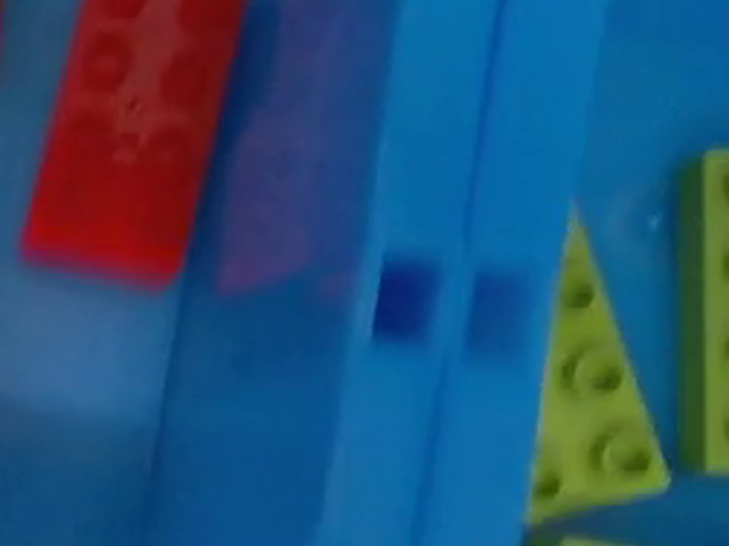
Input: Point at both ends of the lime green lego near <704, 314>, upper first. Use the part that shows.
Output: <704, 153> and <704, 474>
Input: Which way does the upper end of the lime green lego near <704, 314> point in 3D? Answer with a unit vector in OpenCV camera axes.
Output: x=-0.02, y=-0.99, z=0.17
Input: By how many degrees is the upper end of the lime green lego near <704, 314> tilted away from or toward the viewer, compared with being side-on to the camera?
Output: 7 deg away from the viewer
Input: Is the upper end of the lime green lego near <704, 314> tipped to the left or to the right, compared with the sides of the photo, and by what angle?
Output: 0 deg
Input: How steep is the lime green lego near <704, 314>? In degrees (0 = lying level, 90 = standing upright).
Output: 1 deg
